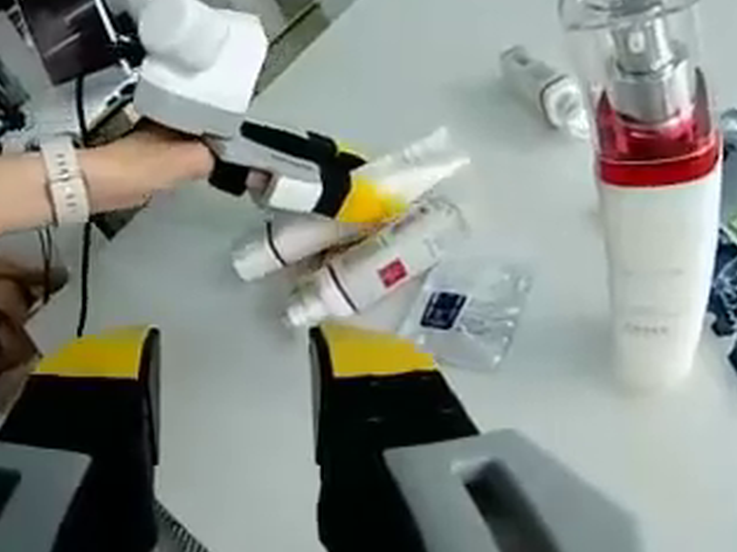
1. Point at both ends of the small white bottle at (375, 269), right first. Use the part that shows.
(462, 214) and (286, 318)
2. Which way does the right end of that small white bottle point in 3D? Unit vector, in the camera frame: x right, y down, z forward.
[0.86, -0.50, -0.08]
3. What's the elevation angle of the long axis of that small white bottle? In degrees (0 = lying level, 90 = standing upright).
1°
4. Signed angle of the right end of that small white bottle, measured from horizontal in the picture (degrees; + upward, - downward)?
31
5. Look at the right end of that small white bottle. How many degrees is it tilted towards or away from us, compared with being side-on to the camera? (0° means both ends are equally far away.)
4° towards us
